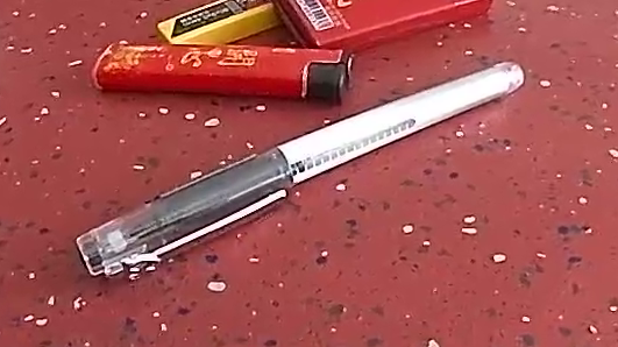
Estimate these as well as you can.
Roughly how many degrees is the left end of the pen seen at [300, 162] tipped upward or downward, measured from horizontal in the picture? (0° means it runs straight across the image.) 24° down
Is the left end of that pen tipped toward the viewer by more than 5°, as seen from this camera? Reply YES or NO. YES
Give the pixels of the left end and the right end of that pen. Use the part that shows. [85, 266] and [520, 68]
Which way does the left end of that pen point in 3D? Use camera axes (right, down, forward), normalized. (-0.84, 0.39, -0.38)
